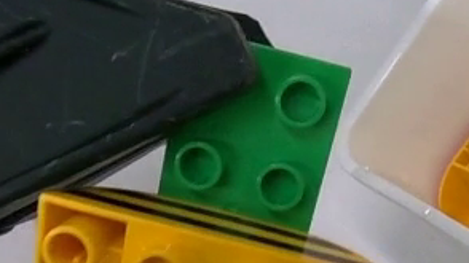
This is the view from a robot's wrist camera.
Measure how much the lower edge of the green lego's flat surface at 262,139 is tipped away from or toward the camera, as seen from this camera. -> 4° away
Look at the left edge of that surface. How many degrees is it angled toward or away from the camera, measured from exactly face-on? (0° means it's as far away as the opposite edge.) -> 3° away
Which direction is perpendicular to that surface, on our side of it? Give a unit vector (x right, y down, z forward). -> x=-0.09, y=0.05, z=-0.99
